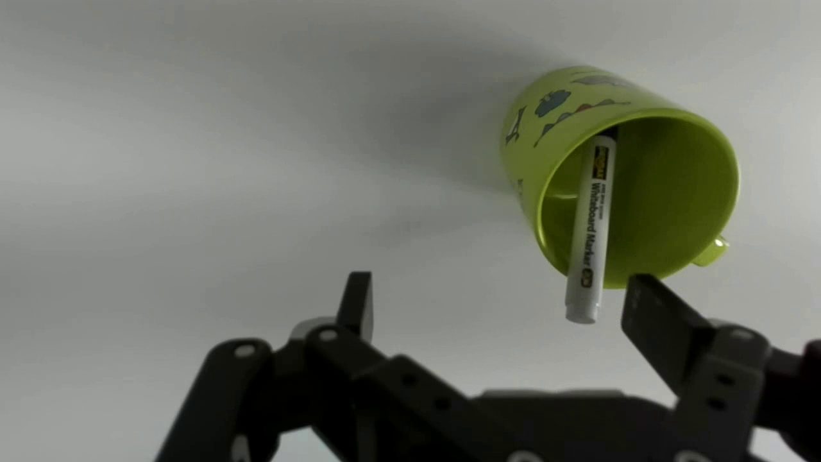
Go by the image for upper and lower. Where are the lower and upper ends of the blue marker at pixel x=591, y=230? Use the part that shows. x=579, y=323 and x=603, y=135
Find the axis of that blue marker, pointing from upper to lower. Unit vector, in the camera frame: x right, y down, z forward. (-0.26, 0.88, -0.40)
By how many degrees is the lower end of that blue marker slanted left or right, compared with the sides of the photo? left by 7 degrees
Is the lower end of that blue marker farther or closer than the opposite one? closer
